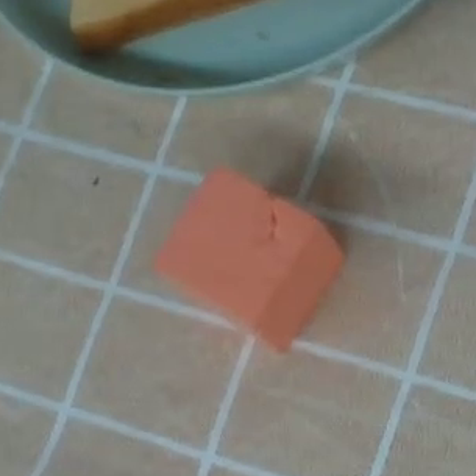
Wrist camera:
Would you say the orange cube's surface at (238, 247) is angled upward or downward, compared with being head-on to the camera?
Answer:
up
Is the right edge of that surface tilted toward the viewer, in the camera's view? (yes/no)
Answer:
yes
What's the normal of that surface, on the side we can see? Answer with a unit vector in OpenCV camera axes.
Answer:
(-0.28, -0.30, -0.91)
